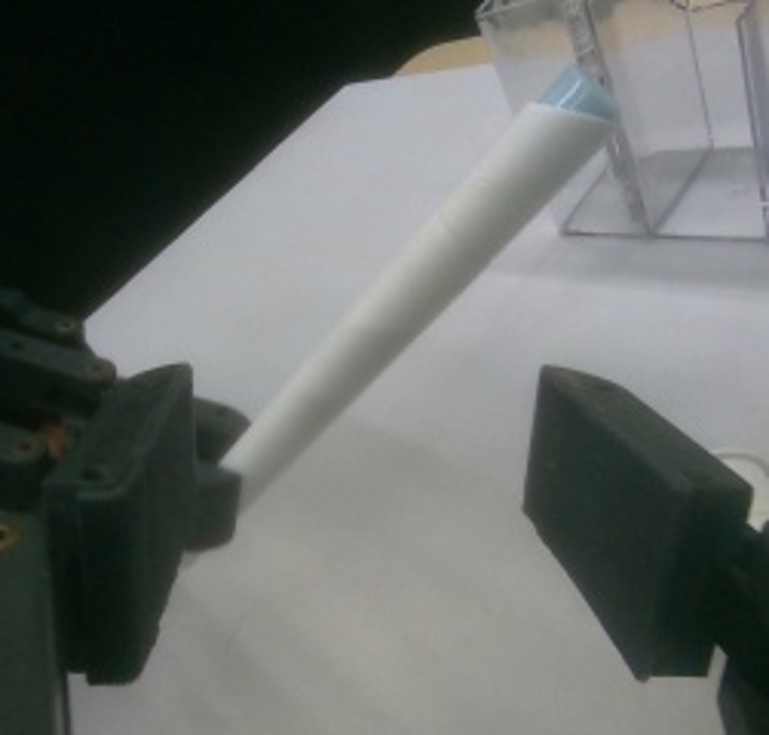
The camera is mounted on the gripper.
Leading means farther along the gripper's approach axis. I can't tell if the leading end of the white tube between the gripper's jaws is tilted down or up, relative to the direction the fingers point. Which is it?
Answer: down
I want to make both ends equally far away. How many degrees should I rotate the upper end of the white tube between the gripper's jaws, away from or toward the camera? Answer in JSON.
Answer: {"turn": "away", "degrees": 31}
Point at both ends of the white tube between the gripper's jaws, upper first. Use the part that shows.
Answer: (x=599, y=88) and (x=226, y=490)
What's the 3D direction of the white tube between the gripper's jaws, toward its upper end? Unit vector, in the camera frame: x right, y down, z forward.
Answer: [0.60, -0.61, -0.52]
